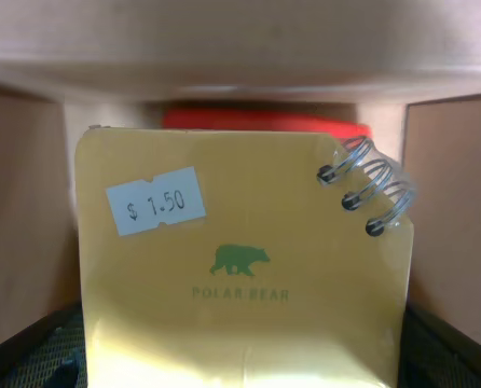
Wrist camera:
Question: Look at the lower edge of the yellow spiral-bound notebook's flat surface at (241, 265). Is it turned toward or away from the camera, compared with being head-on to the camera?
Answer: Away from the camera

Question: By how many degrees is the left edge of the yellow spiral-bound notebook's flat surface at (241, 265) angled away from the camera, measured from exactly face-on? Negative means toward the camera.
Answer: -1

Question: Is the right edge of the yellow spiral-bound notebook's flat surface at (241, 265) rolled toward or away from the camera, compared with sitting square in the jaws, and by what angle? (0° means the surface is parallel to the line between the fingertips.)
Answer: Away from the camera by 1°

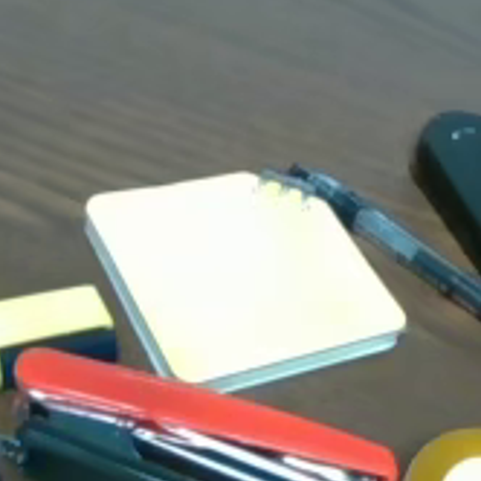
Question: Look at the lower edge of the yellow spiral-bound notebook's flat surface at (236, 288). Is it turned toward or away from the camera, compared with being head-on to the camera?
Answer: Toward the camera

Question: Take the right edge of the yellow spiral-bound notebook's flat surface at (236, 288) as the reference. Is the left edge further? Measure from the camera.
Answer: No

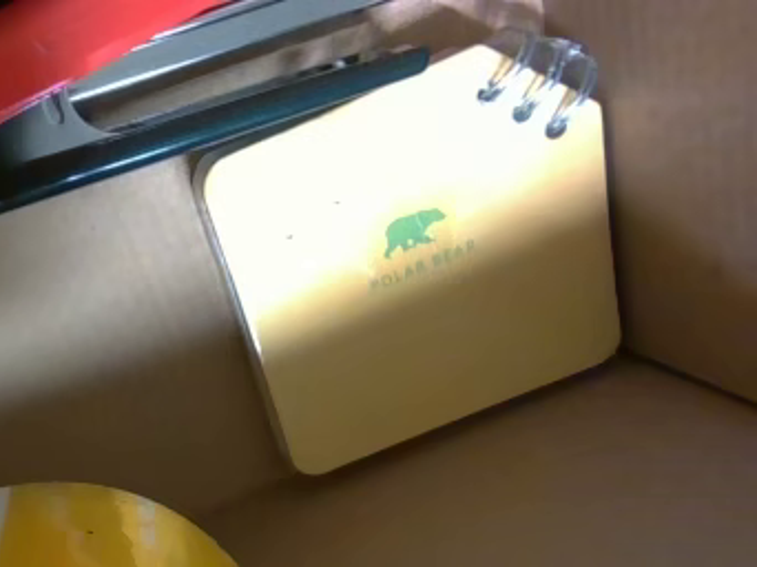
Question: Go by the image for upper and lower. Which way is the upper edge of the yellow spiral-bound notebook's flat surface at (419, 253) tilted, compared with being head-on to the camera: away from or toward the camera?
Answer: Toward the camera

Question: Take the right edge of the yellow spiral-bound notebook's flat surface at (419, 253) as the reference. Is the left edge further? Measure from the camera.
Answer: No

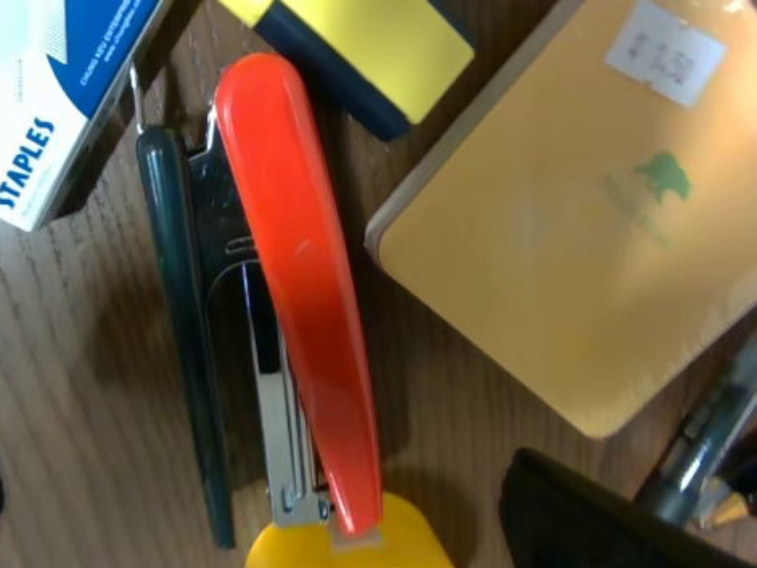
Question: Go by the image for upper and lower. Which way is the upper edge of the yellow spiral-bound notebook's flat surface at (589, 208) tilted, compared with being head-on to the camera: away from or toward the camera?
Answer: Toward the camera

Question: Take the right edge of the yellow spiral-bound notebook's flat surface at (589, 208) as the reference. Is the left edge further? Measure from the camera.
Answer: No

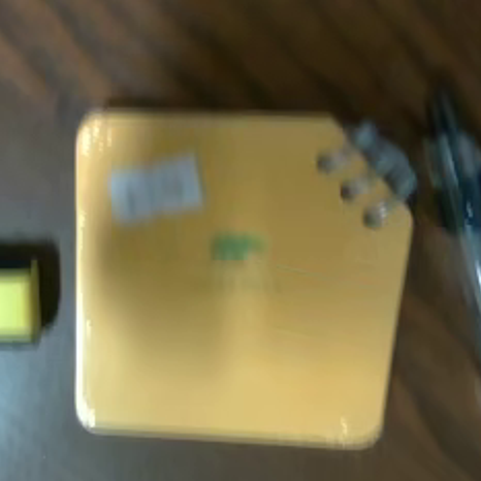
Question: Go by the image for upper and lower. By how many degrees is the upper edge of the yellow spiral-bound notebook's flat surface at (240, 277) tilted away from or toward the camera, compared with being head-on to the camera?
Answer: Toward the camera by 11°

